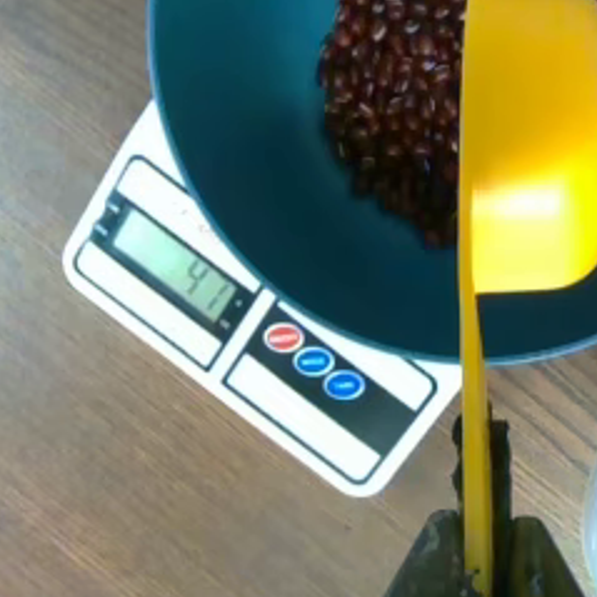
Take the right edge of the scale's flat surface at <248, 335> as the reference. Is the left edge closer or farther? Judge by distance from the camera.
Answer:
Farther
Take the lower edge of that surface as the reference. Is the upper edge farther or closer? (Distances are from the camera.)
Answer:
Closer
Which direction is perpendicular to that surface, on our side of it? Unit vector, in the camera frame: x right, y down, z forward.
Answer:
x=-0.40, y=0.24, z=-0.89
